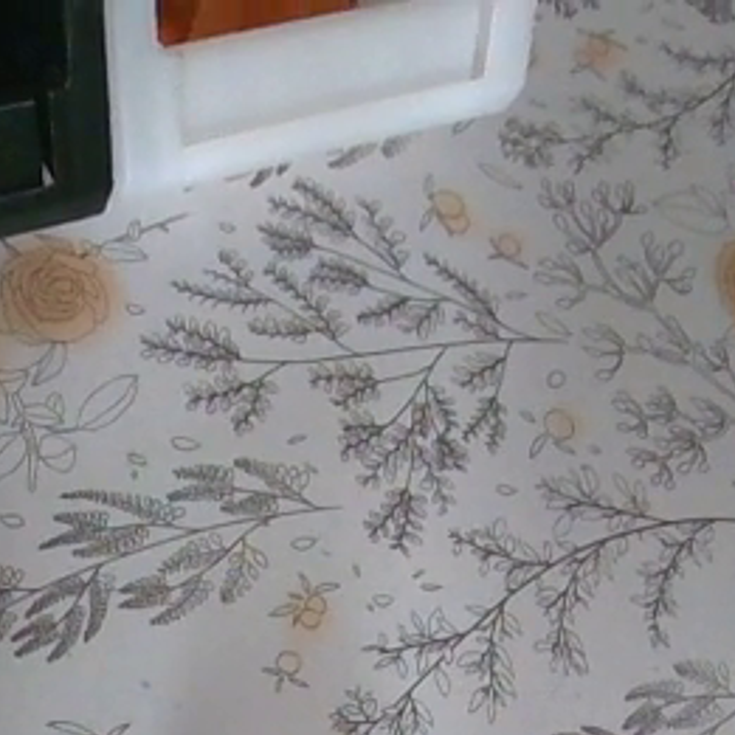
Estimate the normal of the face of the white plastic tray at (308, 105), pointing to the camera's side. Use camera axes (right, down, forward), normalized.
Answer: [0.67, 0.23, -0.70]
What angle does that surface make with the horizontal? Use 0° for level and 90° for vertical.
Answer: 44 degrees.
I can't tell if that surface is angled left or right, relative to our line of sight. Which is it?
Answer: Right.
